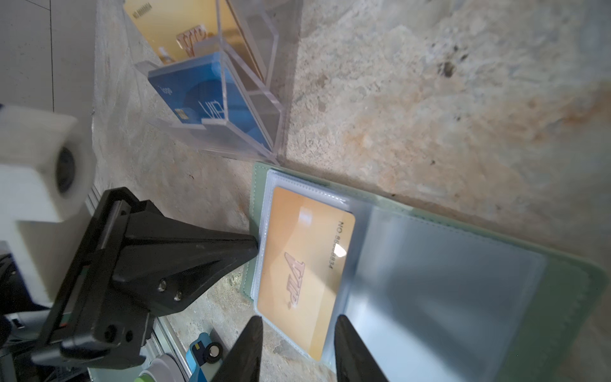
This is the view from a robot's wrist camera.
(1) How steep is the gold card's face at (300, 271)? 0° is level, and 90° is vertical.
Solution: 1°
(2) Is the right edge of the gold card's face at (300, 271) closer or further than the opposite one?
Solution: Closer
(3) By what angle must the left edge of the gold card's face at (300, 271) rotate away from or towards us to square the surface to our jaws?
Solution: Turn it towards us by 37°
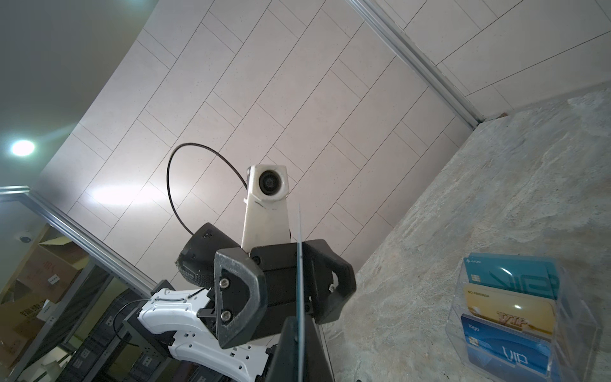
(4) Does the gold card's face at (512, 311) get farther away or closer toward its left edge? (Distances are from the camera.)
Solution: Farther away
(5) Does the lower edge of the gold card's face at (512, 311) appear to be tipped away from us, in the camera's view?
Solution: Yes
